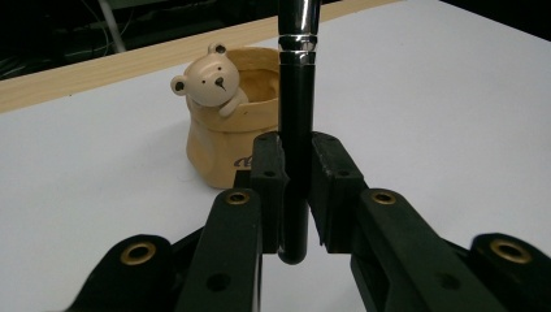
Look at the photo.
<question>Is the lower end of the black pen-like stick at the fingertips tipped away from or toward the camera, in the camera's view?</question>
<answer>Away from the camera.</answer>
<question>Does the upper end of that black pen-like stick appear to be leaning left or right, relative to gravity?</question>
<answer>Left.</answer>
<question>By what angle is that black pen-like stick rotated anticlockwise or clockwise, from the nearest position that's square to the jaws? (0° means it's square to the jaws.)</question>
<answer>0 degrees.</answer>
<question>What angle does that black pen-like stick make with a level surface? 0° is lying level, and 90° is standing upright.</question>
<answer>54 degrees.</answer>
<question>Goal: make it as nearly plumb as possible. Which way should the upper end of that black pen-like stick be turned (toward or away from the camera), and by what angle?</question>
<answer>Turn it toward the camera by 35 degrees.</answer>
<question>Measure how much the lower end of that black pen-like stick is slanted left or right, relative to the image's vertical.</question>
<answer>Left by 1 degree.</answer>
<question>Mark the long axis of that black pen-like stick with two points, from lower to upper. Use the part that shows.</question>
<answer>(x=295, y=263) and (x=299, y=0)</answer>
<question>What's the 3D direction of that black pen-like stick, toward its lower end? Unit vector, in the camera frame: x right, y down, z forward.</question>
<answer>[0.00, 0.98, 0.22]</answer>
